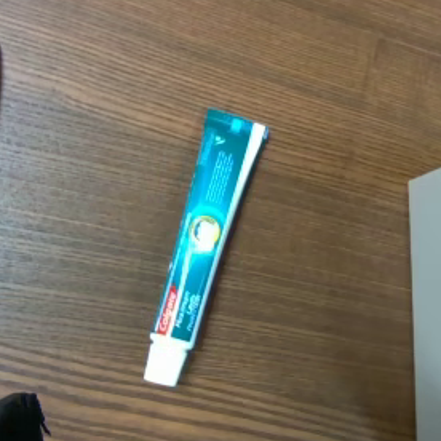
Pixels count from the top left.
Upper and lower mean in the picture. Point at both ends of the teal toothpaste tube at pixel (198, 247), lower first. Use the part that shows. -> (158, 383) and (238, 116)
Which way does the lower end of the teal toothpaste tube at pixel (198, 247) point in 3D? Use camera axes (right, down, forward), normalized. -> x=-0.27, y=0.93, z=-0.26
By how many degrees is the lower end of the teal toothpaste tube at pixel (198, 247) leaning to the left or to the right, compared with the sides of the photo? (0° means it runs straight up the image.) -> 17 degrees to the left
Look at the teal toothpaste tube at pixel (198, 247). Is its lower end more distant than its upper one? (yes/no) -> no
